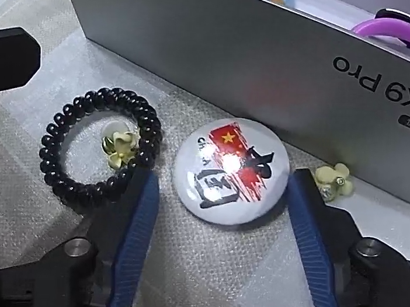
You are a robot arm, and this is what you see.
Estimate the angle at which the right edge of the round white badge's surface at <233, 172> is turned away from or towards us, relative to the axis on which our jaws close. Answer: 3° towards.
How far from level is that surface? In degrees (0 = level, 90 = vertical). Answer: 4°.
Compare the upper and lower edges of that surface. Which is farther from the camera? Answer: Upper.
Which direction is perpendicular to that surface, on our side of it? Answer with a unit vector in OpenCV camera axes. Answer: (-0.09, -0.39, -0.92)
